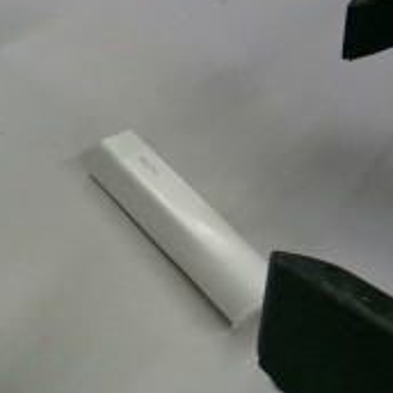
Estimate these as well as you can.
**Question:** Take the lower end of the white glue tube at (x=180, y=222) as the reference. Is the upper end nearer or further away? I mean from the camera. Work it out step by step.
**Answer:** Ends: upper (x=103, y=143); lower (x=263, y=306)
Axis, lower to upper (right, down, forward): (-0.67, -0.68, 0.29)
Result: Further away.

